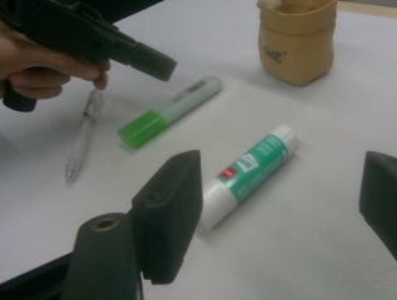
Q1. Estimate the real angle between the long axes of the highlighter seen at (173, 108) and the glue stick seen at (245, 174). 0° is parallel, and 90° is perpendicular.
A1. 1°

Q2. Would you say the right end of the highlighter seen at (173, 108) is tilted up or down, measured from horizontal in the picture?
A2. up

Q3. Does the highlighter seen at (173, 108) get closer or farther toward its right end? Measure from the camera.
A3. farther

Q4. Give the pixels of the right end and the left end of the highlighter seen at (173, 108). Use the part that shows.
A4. (219, 79) and (123, 140)

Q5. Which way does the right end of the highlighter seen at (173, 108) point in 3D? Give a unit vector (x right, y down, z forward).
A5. x=0.75, y=-0.58, z=0.32

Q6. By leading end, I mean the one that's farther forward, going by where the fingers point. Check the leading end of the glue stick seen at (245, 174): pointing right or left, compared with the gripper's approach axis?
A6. right

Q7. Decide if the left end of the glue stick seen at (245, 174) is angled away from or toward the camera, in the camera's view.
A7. toward the camera

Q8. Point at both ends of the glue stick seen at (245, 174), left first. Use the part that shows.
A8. (197, 218) and (292, 131)

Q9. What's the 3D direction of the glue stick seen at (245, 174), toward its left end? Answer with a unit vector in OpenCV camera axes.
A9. x=-0.75, y=0.59, z=-0.30

